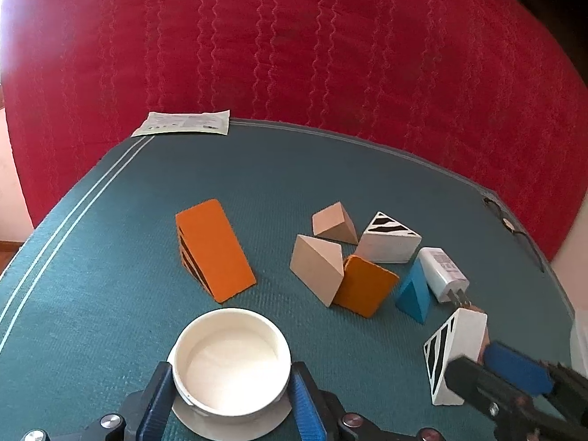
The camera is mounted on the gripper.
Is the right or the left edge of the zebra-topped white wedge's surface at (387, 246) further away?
right
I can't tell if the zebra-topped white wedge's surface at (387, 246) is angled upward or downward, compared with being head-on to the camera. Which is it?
down
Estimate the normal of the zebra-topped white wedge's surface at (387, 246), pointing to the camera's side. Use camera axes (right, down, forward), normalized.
x=0.29, y=0.54, z=-0.79
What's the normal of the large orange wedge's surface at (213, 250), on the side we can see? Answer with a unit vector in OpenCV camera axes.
x=0.56, y=-0.20, z=-0.80
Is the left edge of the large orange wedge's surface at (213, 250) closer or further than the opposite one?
closer
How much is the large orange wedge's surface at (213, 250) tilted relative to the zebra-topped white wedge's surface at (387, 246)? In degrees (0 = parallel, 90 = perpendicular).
47 degrees
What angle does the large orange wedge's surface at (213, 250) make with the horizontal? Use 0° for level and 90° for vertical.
44 degrees
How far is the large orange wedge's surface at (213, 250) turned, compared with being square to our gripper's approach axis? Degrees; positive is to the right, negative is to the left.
22
